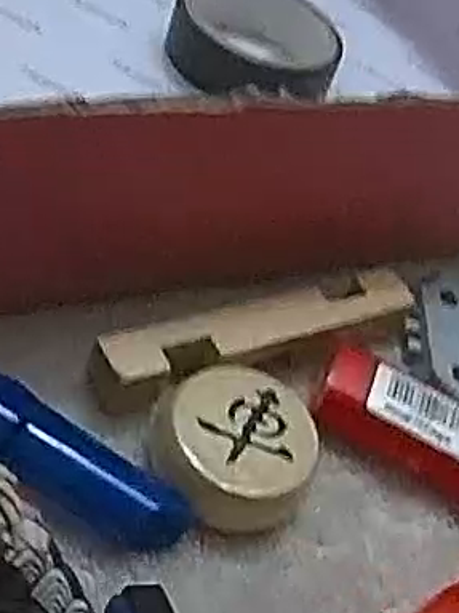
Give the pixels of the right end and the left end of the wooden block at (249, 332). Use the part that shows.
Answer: (412, 287) and (86, 375)
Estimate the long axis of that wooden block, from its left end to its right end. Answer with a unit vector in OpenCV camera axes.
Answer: [0.82, -0.21, 0.54]
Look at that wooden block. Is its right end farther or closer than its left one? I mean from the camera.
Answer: Farther.
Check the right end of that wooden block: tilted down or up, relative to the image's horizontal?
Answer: Up.
